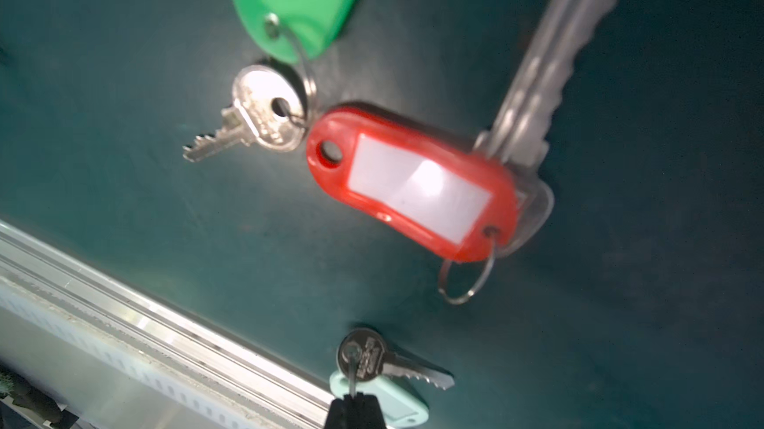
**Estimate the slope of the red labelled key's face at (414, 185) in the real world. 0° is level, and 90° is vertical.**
5°.

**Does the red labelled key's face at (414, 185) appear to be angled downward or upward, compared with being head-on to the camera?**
Downward.

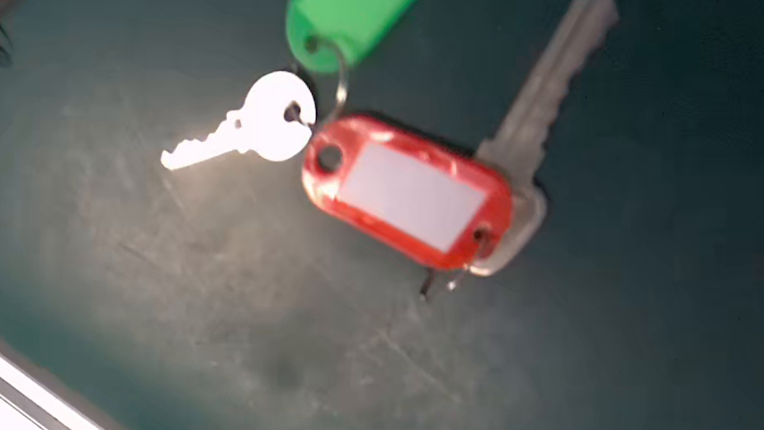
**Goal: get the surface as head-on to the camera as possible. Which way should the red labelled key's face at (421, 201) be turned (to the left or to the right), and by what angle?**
Turn it to the right by 1°.

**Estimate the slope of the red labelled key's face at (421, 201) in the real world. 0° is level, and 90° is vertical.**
0°.

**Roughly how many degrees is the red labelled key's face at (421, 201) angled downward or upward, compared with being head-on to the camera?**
Downward by 9°.

